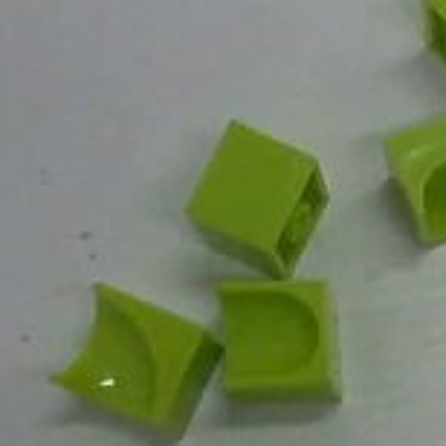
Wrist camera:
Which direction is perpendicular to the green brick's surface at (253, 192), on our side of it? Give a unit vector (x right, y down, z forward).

x=-0.17, y=-0.32, z=-0.93

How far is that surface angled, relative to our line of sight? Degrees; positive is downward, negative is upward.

-20

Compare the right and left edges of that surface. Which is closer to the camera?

Right

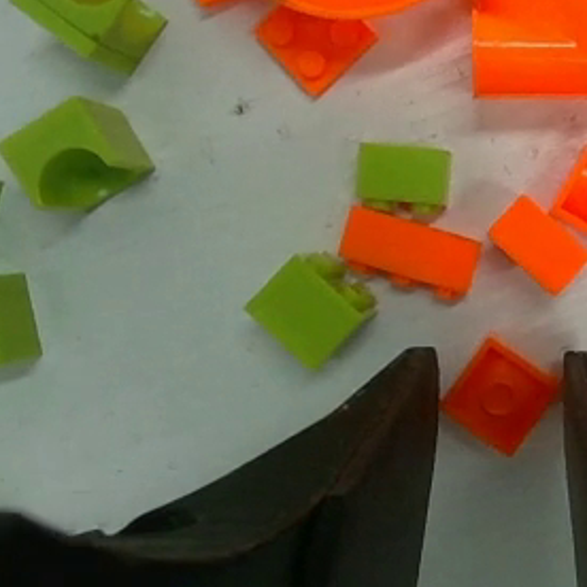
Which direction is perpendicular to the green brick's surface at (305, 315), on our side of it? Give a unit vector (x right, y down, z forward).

x=-0.26, y=0.08, z=-0.96

